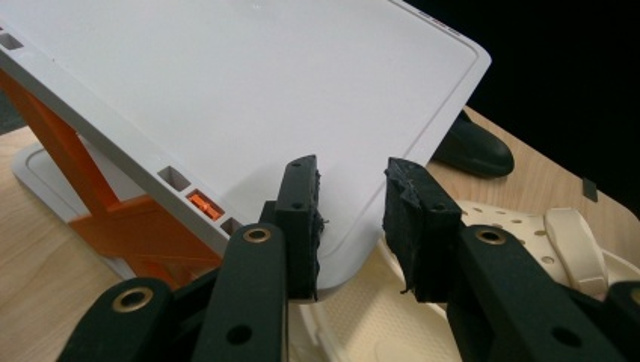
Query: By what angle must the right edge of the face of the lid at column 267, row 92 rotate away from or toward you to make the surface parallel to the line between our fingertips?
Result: Turn it 17° toward me.
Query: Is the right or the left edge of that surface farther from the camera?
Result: Right.
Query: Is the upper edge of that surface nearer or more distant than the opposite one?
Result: More distant.
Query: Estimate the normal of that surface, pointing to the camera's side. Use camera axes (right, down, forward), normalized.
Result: [0.29, -0.60, -0.75]
